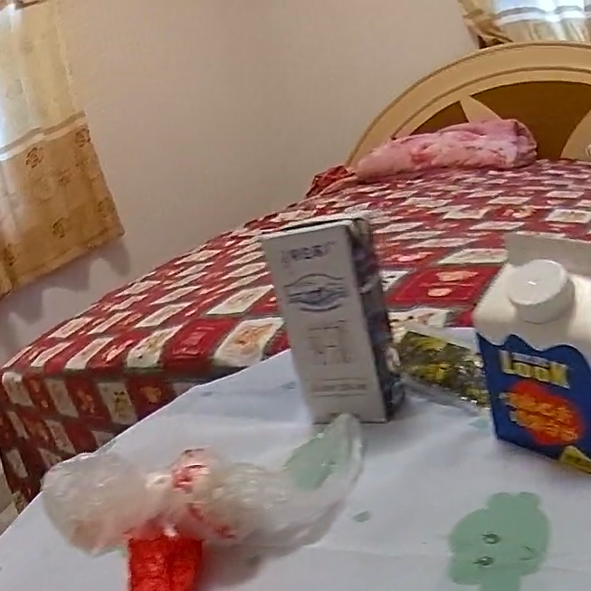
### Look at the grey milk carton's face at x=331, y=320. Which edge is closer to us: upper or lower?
The upper edge.

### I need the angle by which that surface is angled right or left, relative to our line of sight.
23° left.

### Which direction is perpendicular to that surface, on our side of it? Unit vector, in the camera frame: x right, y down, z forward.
x=-0.42, y=0.32, z=-0.85

